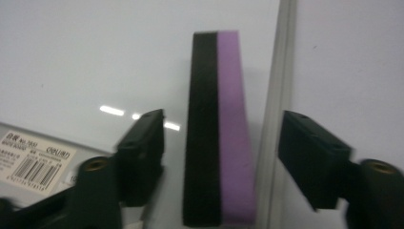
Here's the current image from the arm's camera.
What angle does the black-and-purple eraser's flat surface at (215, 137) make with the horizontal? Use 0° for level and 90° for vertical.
1 degree.

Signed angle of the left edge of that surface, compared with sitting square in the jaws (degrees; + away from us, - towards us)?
2

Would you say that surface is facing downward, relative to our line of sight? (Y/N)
N

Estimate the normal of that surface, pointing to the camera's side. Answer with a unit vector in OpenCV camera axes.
[-0.02, -0.49, -0.87]

